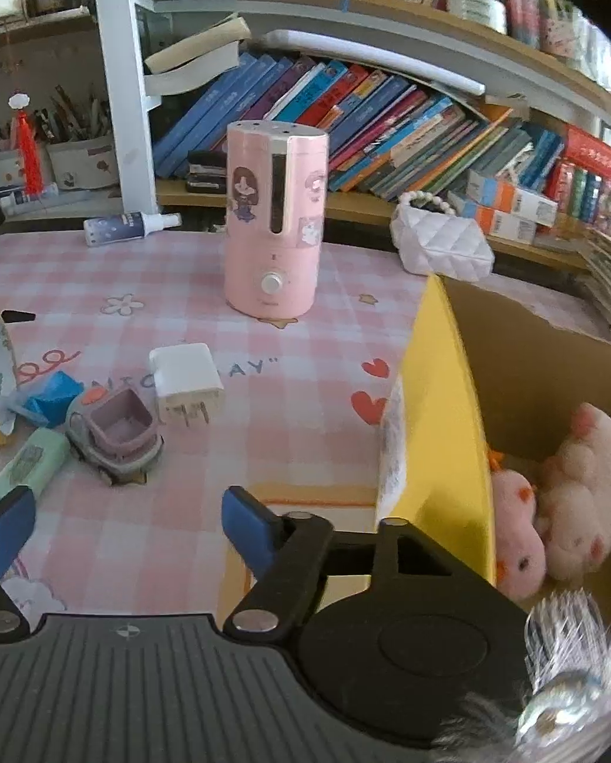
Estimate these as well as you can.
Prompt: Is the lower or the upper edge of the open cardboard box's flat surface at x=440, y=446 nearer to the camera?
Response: Lower.

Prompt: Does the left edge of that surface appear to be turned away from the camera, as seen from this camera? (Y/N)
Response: Y

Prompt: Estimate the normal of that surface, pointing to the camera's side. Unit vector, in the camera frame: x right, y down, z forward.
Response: x=-0.97, y=-0.22, z=-0.03

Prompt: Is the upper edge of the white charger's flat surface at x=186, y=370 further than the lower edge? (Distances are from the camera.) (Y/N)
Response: Y

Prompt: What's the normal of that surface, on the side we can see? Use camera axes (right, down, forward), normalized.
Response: x=0.16, y=-0.75, z=-0.64

